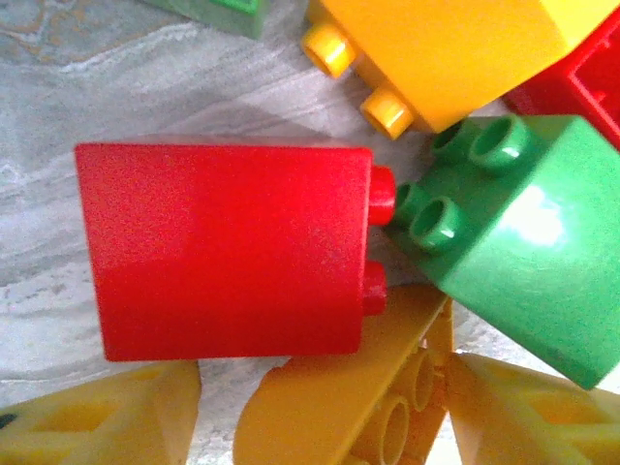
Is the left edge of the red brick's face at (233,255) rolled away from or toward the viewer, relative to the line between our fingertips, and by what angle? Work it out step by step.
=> Normal (right, down, forward): x=0.10, y=0.28, z=-0.95
Line between the fingertips: x=1.00, y=0.00, z=-0.03
Result: toward by 7 deg
